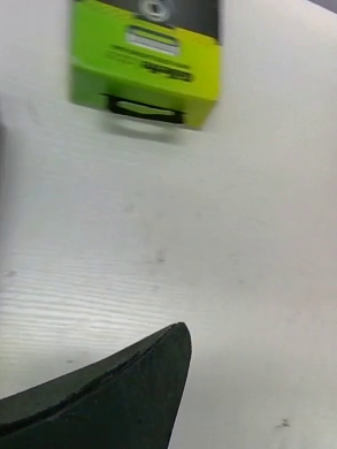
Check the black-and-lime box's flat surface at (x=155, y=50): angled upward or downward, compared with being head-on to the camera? Upward
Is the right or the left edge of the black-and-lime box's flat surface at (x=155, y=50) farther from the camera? The right edge
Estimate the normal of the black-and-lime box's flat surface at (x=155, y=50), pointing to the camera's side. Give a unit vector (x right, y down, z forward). x=0.20, y=-0.20, z=-0.96
